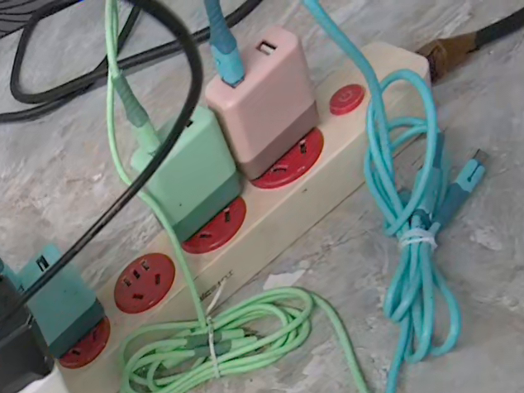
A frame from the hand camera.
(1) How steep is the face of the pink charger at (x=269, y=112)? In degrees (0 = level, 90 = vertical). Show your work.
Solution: Normal (right, down, forward): x=0.60, y=0.40, z=-0.69
Up: x=-0.29, y=-0.69, z=-0.67
Result: 89°
